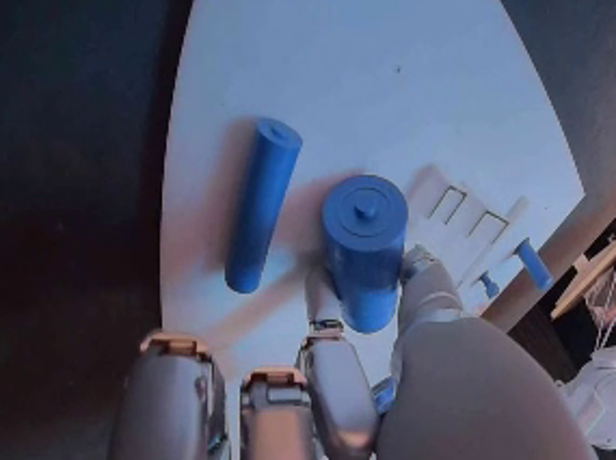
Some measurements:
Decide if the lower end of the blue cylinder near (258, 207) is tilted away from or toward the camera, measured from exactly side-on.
Away

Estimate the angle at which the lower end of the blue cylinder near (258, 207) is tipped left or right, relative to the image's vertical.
Left by 14 deg

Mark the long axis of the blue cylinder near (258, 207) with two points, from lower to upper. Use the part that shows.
(240, 292) and (281, 123)

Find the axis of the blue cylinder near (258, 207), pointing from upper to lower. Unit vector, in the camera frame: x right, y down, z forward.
(-0.34, 0.78, 0.52)

